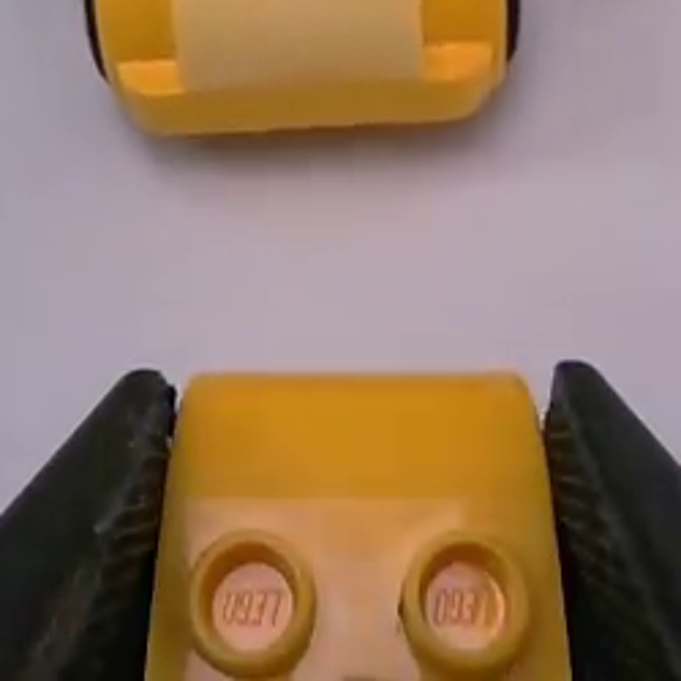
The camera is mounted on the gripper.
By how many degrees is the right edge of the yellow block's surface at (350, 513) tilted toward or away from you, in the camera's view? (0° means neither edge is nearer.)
1° toward me
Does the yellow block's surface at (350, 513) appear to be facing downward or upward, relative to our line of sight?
Upward
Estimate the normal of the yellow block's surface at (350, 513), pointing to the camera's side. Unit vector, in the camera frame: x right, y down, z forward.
(-0.03, -0.48, -0.87)
